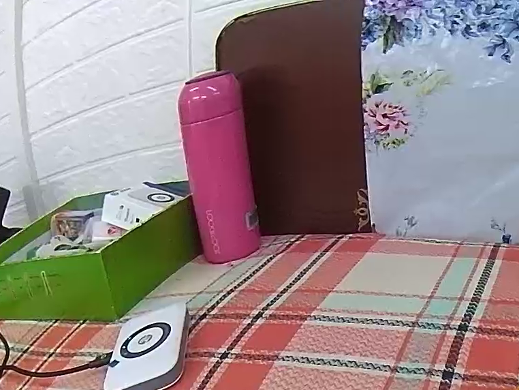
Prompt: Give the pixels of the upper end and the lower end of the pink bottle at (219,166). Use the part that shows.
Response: (208,73) and (236,259)

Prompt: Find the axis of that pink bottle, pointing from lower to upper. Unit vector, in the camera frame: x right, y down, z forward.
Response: x=-0.19, y=-0.95, z=-0.25

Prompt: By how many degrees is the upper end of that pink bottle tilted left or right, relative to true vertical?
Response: Left by 1 degree

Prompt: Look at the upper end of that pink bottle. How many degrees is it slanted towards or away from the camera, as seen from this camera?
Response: Towards the camera by 11 degrees

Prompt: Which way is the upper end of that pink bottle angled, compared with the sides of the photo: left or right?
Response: Left

